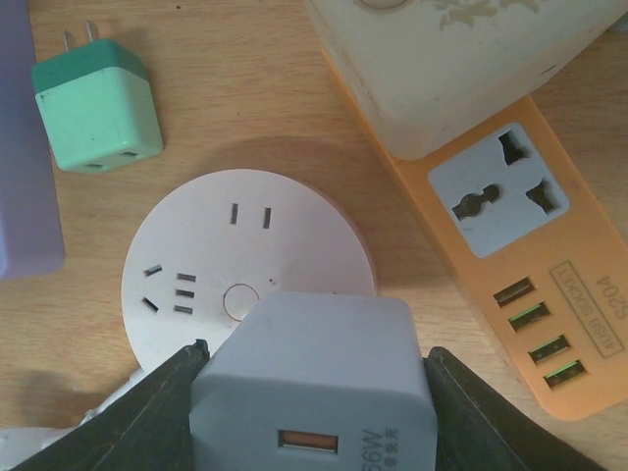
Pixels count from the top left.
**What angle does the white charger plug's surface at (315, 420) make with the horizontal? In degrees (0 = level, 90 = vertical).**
4 degrees

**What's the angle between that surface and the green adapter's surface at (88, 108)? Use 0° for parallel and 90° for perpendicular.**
2 degrees

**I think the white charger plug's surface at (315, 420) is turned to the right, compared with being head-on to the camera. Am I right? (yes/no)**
no

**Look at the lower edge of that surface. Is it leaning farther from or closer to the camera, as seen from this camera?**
farther

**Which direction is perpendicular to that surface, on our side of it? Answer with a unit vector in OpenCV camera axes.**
x=-0.14, y=0.10, z=-0.98

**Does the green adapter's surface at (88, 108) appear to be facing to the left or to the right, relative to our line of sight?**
left

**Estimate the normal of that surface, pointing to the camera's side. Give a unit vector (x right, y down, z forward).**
x=-0.13, y=0.07, z=-0.99

